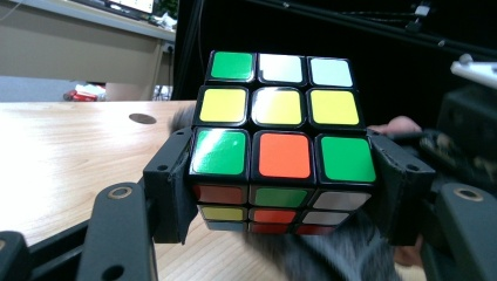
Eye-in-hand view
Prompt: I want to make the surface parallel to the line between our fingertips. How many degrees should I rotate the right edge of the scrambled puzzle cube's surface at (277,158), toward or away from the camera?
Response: 0°

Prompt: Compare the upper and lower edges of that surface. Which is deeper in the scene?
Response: upper

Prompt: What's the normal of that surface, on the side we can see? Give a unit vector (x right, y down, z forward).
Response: (-0.01, -0.51, -0.86)

